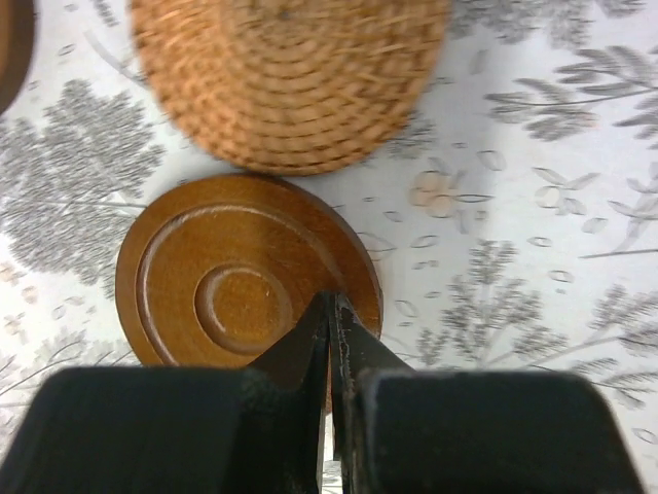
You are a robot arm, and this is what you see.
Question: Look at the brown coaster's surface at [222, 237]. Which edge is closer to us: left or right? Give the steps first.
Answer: Normal (right, down, forward): (-0.17, 0.25, -0.95)
Result: the right edge

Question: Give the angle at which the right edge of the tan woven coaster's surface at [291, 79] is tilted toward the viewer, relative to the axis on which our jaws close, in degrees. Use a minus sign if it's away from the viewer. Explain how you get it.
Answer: Normal (right, down, forward): (-0.18, 0.28, -0.94)
Line between the fingertips: (1.00, 0.00, -0.02)
Result: 10

